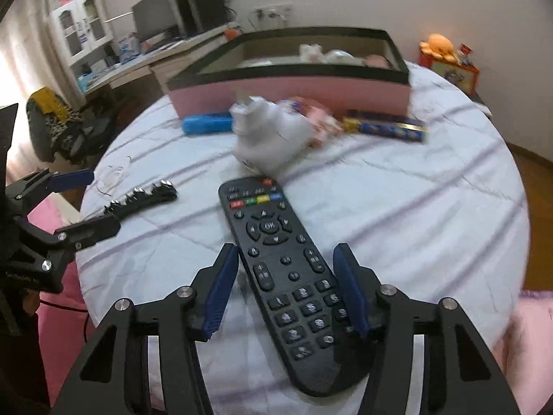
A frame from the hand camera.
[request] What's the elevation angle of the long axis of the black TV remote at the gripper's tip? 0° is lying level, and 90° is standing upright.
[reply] 3 degrees
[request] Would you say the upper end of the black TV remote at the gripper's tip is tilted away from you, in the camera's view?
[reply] Yes
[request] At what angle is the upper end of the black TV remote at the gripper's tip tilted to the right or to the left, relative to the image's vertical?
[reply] To the left by 24 degrees
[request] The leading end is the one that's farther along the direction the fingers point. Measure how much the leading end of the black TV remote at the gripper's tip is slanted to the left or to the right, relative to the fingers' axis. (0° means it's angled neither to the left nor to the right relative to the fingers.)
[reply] To the left by 23 degrees
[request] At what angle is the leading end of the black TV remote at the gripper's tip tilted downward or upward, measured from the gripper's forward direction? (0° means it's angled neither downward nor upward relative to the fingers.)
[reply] Upward by 29 degrees
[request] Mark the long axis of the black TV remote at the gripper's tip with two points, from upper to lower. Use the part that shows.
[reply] (245,174) and (341,390)
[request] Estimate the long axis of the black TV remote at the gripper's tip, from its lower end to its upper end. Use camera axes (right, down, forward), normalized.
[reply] x=-0.33, y=-0.69, z=0.65
